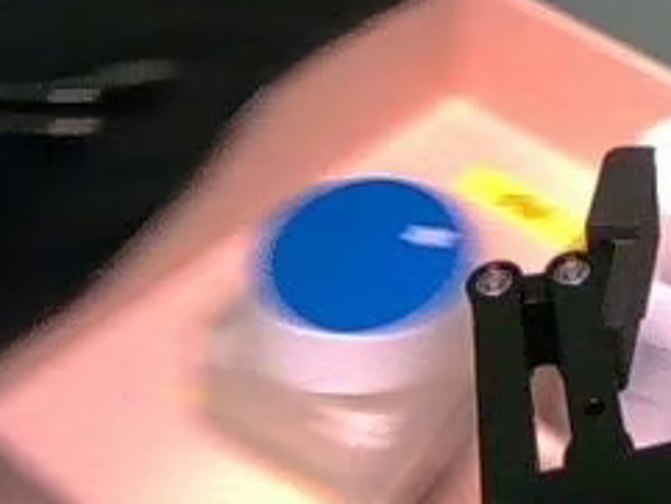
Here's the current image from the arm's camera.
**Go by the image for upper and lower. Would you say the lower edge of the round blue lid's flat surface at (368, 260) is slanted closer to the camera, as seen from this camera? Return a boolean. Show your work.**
Normal (right, down, forward): [0.00, -0.59, -0.81]
Result: true

